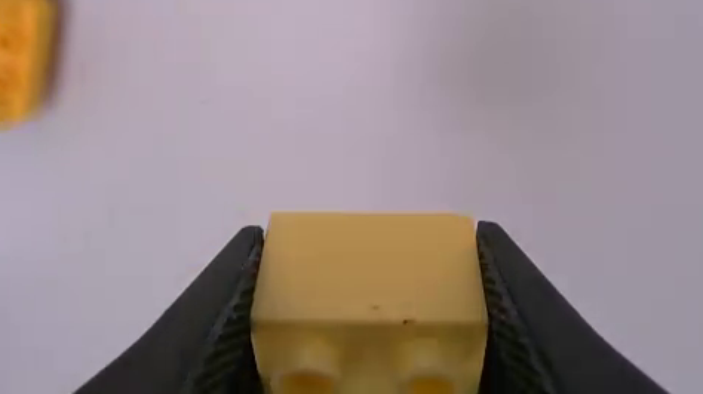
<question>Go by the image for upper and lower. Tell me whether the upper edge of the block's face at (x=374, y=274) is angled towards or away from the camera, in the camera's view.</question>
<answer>Away from the camera</answer>
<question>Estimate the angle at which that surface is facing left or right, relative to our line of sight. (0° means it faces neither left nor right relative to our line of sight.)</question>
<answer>Right by 1 deg</answer>
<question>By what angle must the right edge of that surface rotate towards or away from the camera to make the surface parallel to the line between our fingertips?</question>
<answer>Turn it towards the camera by 1 deg</answer>
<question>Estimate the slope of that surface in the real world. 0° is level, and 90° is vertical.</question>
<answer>72 deg</answer>
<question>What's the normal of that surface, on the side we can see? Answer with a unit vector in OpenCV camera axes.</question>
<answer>[-0.01, -0.69, -0.72]</answer>
